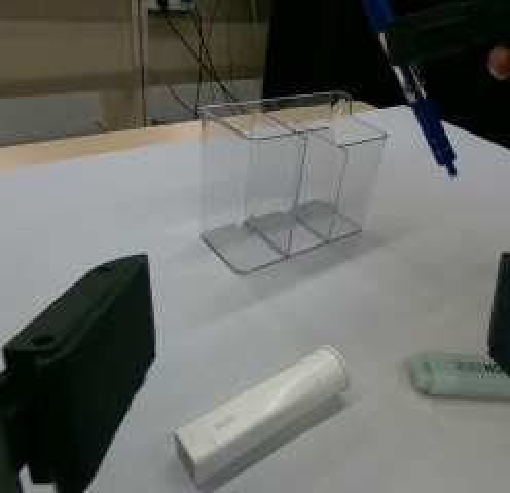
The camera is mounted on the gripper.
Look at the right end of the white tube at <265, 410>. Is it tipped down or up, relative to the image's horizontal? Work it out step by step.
Ends: right <342, 361>; left <182, 462>
Result: Up

